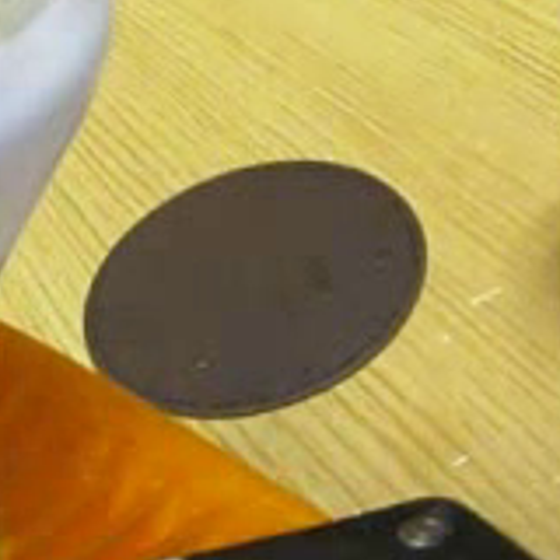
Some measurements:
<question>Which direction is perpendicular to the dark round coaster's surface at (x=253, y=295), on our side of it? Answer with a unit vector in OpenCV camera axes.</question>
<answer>(-0.16, -0.54, -0.83)</answer>
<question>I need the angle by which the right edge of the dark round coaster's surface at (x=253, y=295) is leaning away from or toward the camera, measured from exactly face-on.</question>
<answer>12° toward</answer>
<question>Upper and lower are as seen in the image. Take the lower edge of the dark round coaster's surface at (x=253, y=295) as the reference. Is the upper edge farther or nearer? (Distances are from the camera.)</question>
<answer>farther</answer>
